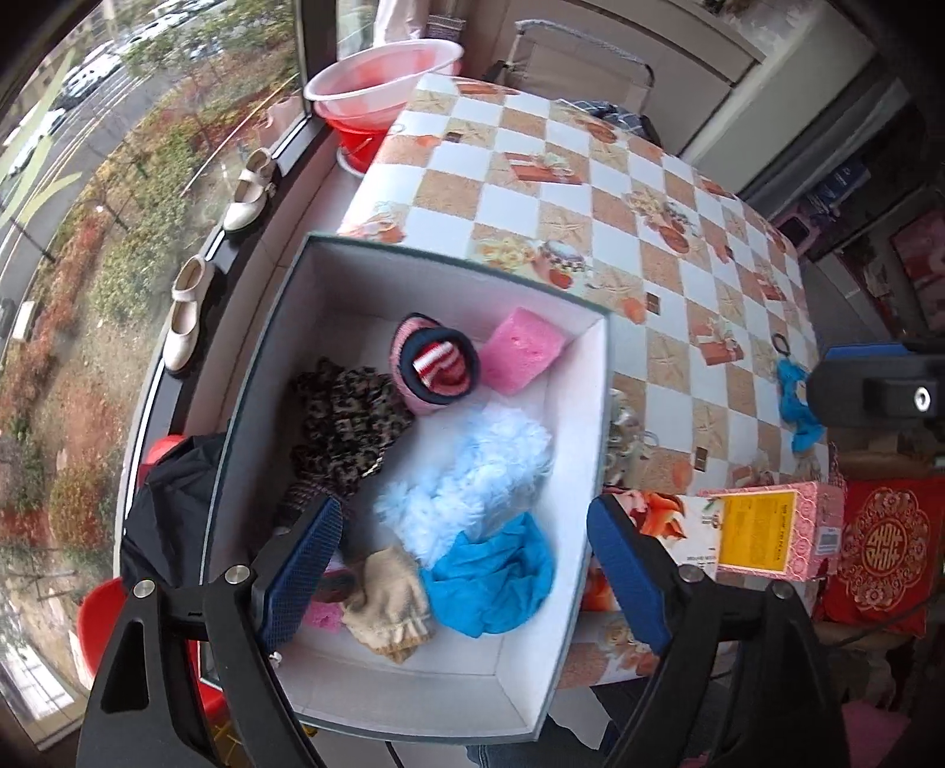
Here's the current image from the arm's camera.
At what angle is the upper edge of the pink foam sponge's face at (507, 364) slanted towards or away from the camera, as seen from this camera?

48° towards the camera

